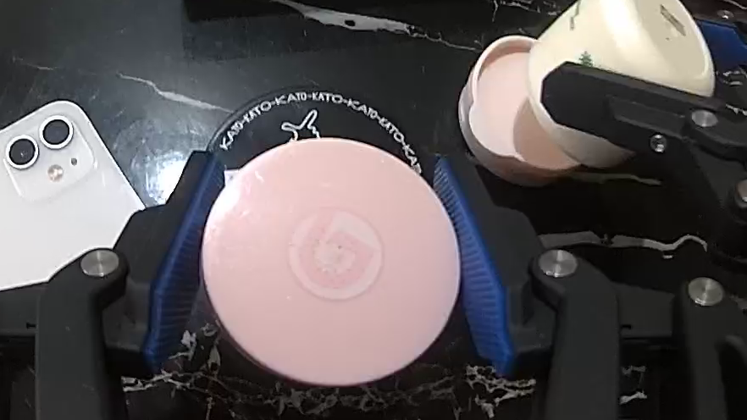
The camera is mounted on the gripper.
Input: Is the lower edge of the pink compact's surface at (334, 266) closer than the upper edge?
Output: Yes
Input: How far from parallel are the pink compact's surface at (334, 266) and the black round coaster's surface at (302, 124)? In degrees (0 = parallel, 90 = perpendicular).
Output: 2°
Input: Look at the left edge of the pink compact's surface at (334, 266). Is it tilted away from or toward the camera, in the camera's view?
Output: Toward the camera
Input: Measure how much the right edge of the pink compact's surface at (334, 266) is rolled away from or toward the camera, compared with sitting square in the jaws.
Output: 11° away from the camera
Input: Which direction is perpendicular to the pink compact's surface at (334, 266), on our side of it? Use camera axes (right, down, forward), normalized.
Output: (0.27, -0.28, -0.92)
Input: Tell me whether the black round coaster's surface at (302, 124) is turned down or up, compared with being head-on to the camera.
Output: Up
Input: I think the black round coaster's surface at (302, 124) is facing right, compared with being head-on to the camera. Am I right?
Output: Yes
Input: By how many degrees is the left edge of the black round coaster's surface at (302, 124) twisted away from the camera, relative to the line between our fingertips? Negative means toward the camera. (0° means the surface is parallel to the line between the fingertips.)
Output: -9
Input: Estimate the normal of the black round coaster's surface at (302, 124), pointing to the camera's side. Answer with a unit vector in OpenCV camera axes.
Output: (0.24, -0.31, -0.92)
